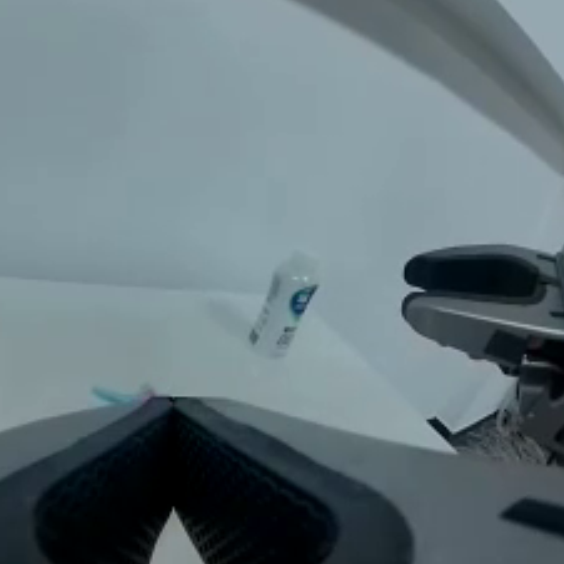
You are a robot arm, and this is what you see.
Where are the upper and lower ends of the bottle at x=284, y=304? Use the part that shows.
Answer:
x=305, y=255 and x=262, y=354
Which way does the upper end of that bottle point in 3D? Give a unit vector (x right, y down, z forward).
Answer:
x=0.37, y=-0.88, z=-0.30
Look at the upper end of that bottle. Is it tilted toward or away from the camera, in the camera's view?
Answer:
Toward.
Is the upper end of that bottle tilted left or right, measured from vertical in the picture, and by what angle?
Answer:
24° right.
